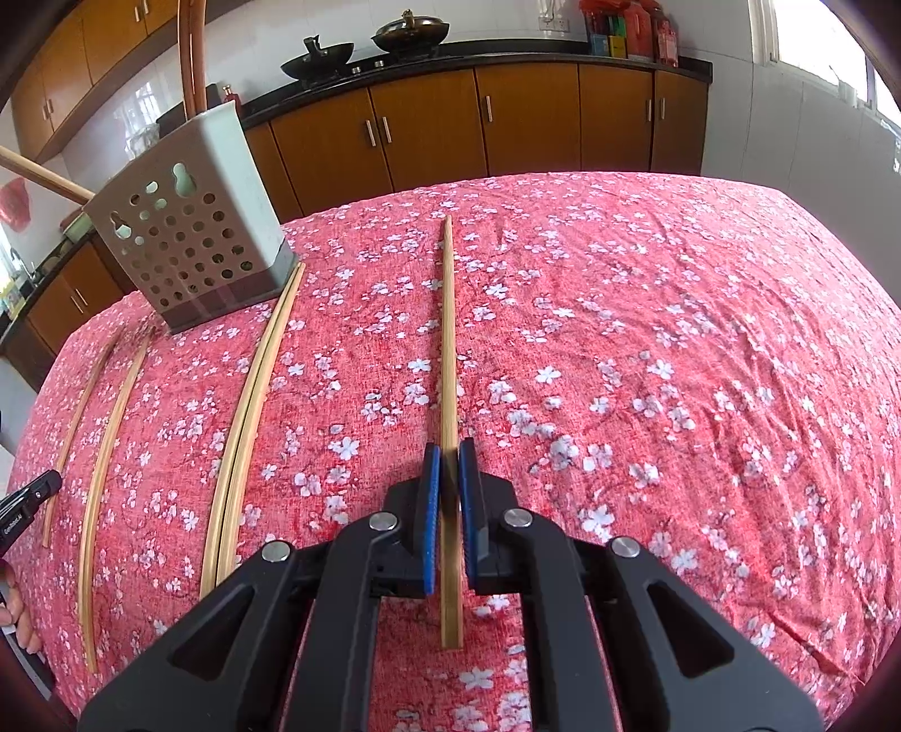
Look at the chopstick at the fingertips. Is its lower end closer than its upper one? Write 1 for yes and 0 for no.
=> 1
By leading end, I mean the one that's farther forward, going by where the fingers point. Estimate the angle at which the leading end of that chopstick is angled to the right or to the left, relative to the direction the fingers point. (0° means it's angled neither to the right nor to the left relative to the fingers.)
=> 0 deg
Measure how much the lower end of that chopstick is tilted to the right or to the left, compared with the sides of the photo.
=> 0 deg
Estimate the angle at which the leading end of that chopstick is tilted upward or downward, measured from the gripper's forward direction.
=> 34 deg upward
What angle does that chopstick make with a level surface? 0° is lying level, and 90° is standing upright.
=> 1 deg
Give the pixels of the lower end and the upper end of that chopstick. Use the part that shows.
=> (450,648) and (448,215)
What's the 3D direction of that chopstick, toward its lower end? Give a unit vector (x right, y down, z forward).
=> x=0.01, y=0.75, z=-0.66
